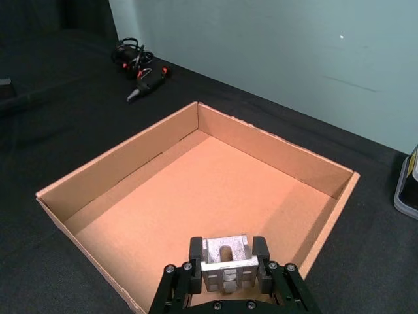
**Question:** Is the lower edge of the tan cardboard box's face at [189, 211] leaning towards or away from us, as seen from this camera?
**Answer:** Towards.

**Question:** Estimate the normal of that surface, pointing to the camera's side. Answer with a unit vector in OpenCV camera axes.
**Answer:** x=0.02, y=-0.74, z=-0.67

